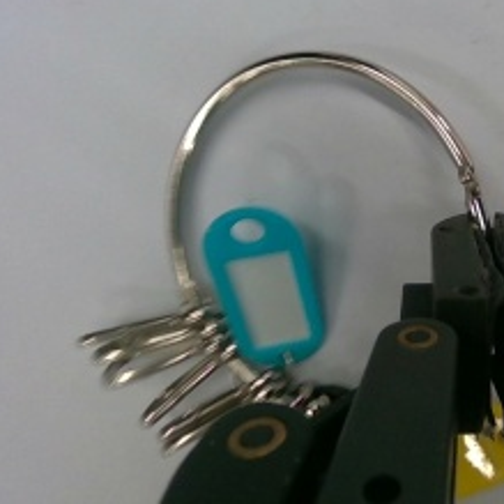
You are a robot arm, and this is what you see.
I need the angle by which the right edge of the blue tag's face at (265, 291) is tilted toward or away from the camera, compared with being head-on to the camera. Toward by 22°.
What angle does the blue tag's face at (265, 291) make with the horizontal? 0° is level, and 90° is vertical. 6°.
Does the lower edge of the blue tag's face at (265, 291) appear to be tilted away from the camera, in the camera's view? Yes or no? Yes.
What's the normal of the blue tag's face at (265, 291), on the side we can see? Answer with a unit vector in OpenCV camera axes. x=-0.38, y=0.22, z=-0.90
